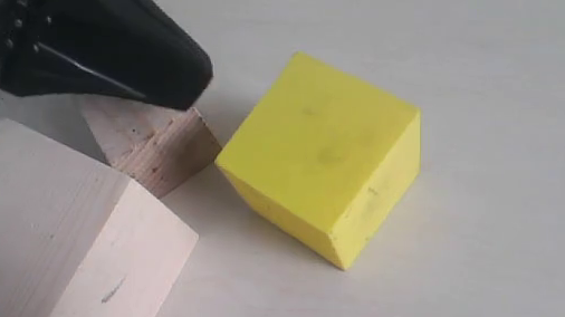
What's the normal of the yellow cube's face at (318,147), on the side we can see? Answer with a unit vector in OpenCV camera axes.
x=-0.23, y=-0.42, z=-0.88
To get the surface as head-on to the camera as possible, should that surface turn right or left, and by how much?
Turn it right by 11 degrees.
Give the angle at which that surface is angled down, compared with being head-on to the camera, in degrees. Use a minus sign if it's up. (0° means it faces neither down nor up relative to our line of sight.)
-26
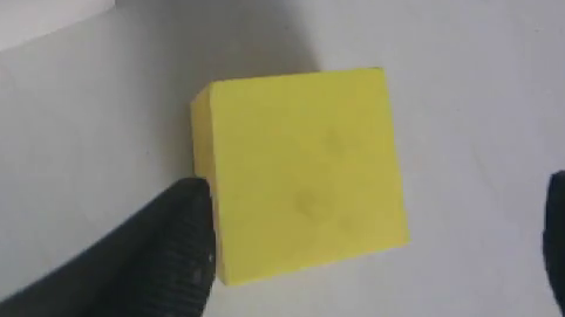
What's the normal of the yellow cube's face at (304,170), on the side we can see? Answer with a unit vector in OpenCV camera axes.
x=0.23, y=-0.05, z=-0.97
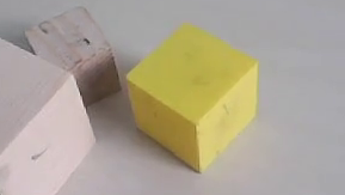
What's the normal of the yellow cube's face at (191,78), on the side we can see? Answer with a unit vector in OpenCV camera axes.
x=-0.11, y=-0.59, z=-0.80
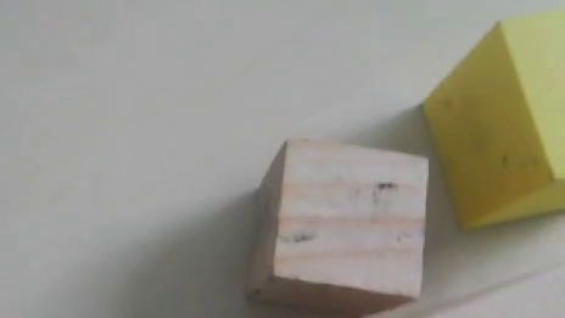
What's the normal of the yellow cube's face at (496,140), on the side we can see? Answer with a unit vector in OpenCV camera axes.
x=-0.93, y=0.21, z=-0.30
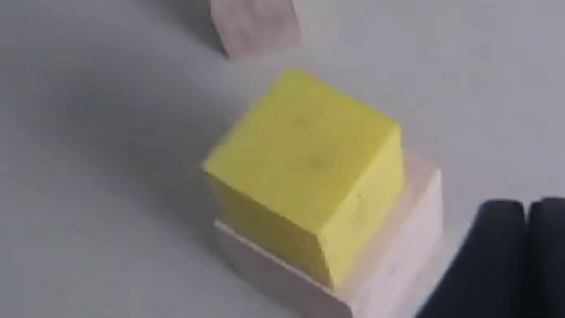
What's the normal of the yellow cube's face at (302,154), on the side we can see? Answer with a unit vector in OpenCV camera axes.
x=-0.19, y=-0.42, z=-0.89
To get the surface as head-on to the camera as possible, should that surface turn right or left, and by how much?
Turn it right by 11 degrees.
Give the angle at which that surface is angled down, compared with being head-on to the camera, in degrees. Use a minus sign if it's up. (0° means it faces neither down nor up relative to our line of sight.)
-25
